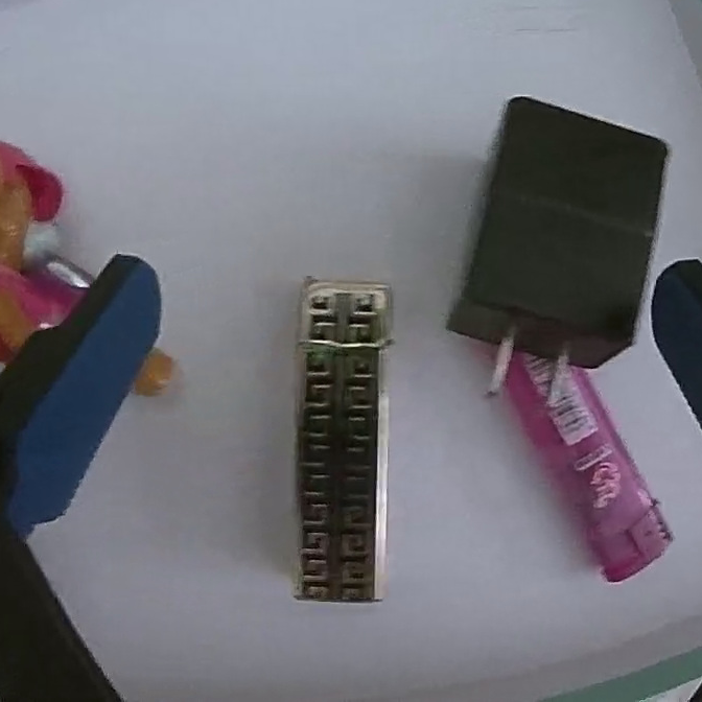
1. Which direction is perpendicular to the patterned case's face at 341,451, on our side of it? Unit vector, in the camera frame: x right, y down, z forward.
[-0.06, 0.00, -1.00]
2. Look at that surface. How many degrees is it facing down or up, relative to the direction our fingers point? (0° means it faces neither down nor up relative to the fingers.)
Up by 39°
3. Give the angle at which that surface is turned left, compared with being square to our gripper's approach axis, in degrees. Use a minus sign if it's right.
0
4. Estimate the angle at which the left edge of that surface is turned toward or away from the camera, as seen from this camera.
Away by 5°
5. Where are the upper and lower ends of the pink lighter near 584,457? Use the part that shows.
517,345 and 651,566
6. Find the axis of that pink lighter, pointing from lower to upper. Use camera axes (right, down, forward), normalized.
[-0.47, -0.88, 0.03]
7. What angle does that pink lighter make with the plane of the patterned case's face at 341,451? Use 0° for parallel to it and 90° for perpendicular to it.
0°
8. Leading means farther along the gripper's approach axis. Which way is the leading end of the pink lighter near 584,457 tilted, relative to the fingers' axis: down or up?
Up
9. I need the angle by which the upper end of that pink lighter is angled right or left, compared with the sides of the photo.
Left by 31°
